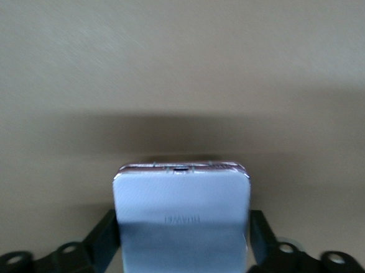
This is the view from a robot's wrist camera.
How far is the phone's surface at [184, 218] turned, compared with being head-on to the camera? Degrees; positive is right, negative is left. -1
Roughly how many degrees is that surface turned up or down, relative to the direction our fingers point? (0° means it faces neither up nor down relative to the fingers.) down by 7°
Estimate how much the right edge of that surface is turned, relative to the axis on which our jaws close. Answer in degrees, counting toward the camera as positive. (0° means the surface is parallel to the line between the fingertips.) -2
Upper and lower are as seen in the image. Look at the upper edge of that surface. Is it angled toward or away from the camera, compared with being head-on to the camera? toward
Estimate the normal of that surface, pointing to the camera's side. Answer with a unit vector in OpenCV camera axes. x=-0.03, y=0.24, z=-0.97
